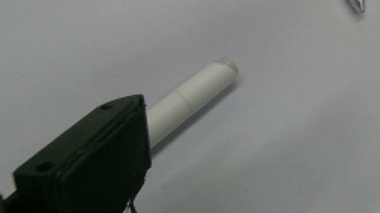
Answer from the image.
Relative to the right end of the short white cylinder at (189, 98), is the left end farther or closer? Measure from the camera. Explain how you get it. Ends: left (141, 135); right (234, 64)
Axis, right to left (right, down, forward): x=-0.75, y=0.60, z=-0.26
Result: Closer
